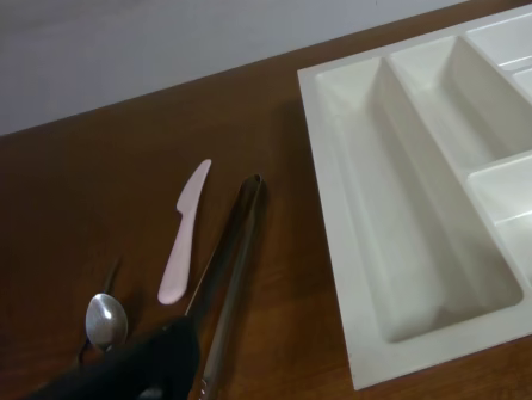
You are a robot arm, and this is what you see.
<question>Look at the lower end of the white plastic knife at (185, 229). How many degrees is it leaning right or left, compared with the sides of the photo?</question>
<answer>Left by 11°.</answer>
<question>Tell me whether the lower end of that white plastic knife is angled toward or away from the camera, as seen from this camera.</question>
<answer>Toward.</answer>
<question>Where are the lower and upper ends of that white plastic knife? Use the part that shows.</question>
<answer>(171, 304) and (199, 157)</answer>
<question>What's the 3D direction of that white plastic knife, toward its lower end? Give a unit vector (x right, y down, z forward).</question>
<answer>[0.01, 0.66, -0.75]</answer>
